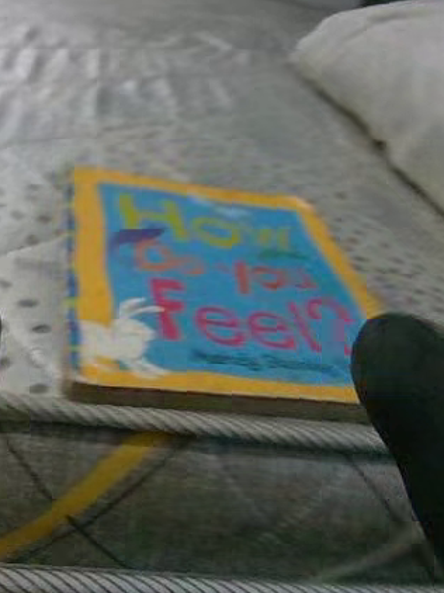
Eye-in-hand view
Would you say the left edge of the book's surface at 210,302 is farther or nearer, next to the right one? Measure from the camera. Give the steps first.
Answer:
Normal (right, down, forward): x=0.28, y=-0.80, z=-0.54
Result: nearer
